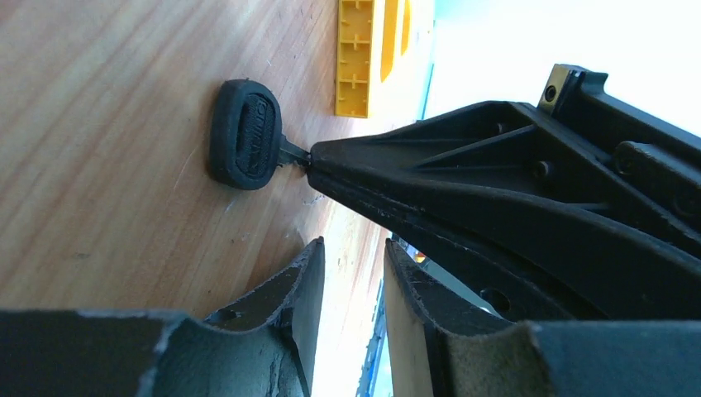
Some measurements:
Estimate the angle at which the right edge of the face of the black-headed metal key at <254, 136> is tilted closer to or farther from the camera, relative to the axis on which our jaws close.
69 deg farther
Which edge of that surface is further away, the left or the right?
right
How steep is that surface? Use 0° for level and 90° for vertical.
5 deg
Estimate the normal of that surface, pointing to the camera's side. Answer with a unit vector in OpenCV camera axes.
(0.93, 0.15, -0.33)
